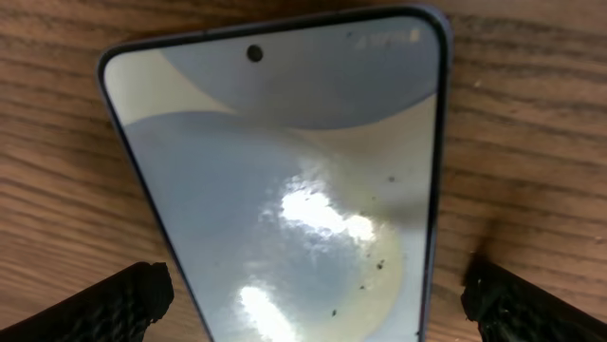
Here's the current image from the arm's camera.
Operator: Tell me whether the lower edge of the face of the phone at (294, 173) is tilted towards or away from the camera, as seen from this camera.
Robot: Away from the camera
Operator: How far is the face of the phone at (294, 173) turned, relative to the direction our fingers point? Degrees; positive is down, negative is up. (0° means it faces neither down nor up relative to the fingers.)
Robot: 2
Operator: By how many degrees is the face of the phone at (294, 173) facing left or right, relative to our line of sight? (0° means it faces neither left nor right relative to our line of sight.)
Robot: 7° left
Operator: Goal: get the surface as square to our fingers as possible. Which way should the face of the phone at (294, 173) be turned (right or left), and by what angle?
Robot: Turn it 4° right
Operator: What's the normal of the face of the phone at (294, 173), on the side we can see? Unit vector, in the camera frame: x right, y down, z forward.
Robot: (-0.08, 0.46, -0.88)
